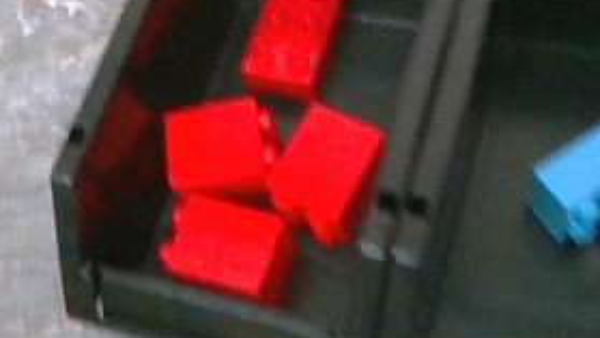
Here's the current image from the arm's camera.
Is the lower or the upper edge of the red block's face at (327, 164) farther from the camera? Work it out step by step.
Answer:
Normal (right, down, forward): [-0.14, -0.37, -0.92]
Result: upper
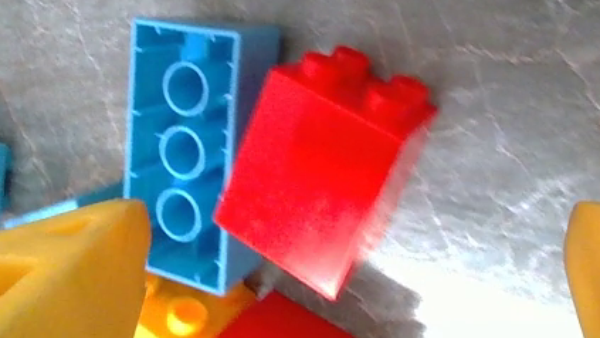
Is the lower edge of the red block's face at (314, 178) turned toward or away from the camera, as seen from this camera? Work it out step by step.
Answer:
Normal (right, down, forward): [-0.44, 0.28, -0.86]
Result: away
